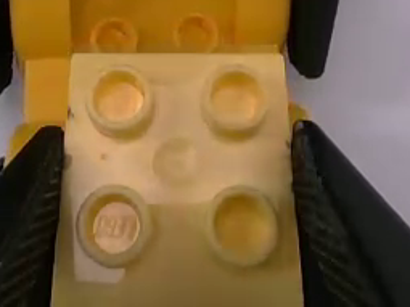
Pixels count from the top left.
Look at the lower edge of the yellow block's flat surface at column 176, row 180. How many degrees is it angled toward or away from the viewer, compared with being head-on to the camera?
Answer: 7° toward the viewer.
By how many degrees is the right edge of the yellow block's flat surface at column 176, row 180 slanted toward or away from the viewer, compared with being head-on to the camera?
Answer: 1° away from the viewer.
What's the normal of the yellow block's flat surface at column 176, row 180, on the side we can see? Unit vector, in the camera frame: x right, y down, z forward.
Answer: (0.05, -0.16, -0.99)
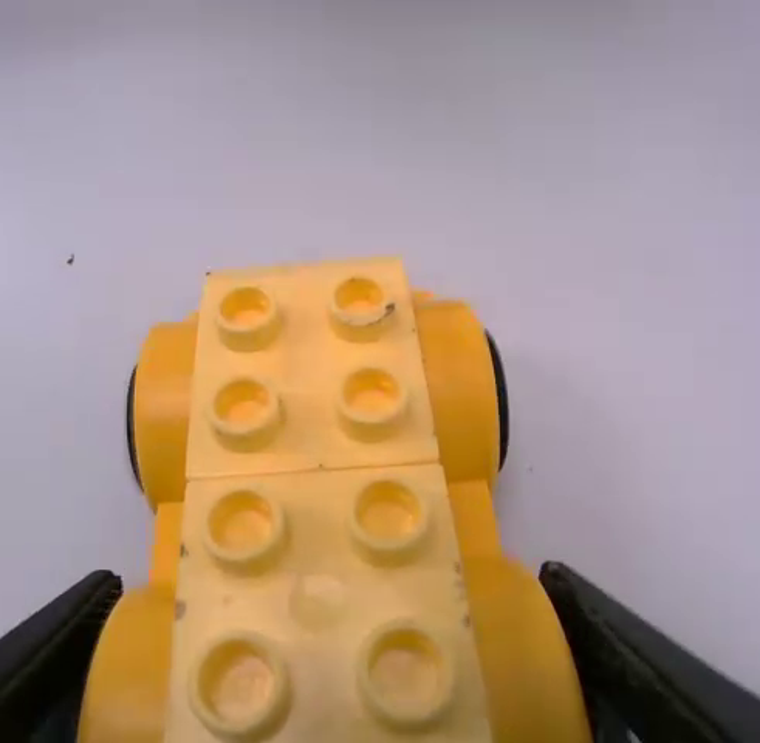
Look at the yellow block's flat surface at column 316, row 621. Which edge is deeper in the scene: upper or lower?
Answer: The upper edge.
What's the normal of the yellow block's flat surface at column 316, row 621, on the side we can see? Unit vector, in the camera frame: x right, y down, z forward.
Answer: (0.01, -0.56, -0.83)
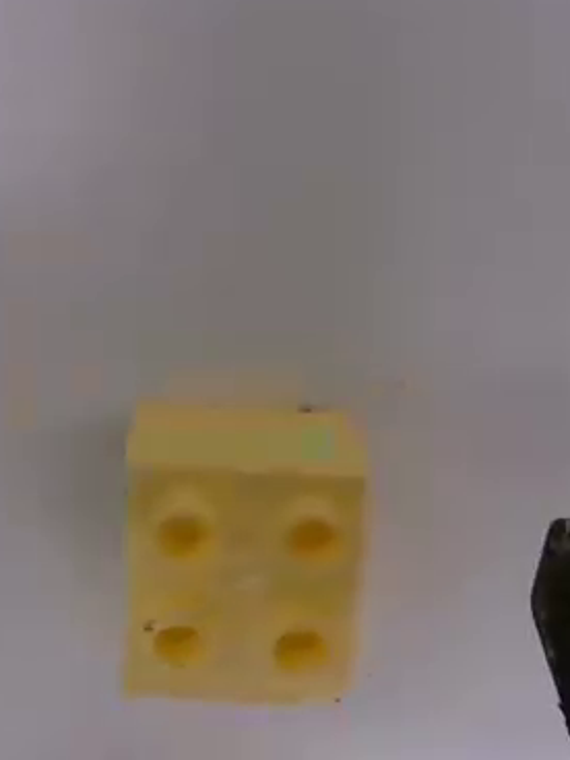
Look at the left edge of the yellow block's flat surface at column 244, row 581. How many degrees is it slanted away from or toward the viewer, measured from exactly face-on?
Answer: 4° toward the viewer.
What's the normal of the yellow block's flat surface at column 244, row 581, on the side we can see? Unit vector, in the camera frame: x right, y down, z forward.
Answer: (0.12, 0.37, -0.92)
